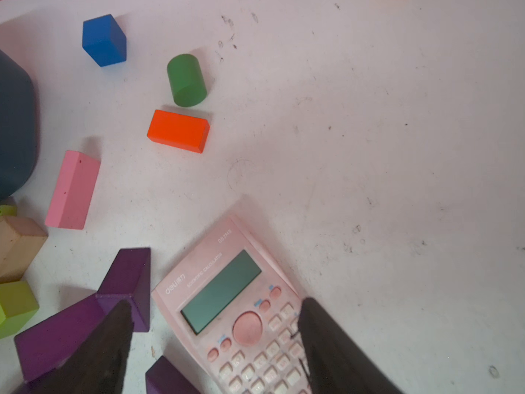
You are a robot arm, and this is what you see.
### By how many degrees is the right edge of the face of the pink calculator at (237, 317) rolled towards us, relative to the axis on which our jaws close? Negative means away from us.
9

